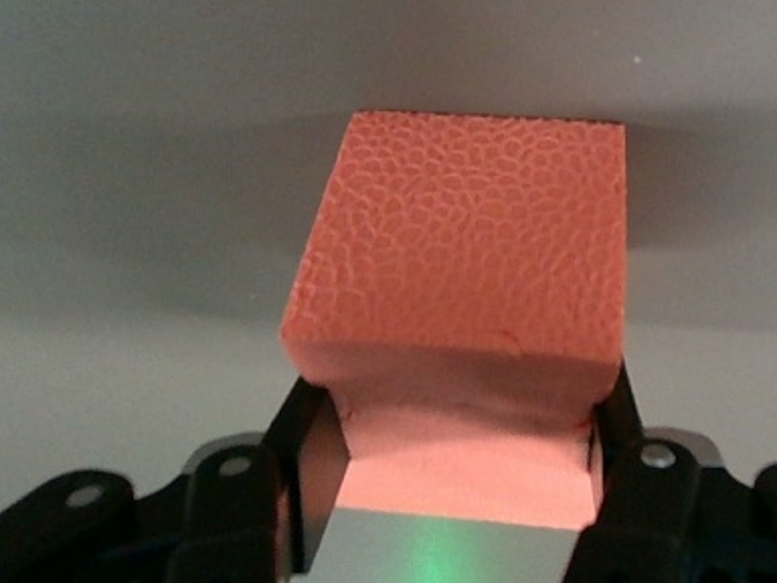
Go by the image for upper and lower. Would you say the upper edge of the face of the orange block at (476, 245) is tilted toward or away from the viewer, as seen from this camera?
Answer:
away
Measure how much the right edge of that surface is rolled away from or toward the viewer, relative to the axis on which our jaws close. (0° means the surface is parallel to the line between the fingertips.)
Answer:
0°
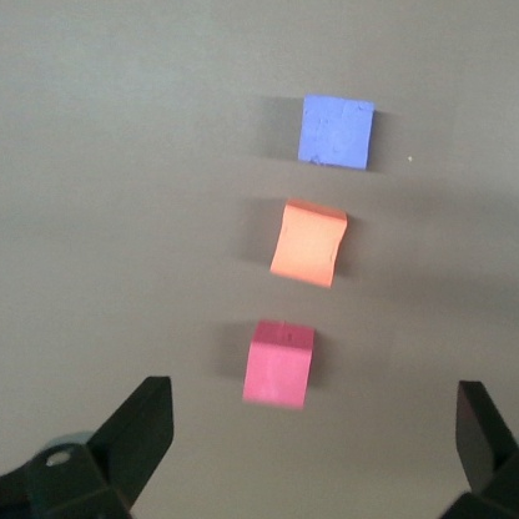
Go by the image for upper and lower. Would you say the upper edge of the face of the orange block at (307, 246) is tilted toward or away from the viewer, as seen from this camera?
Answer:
toward
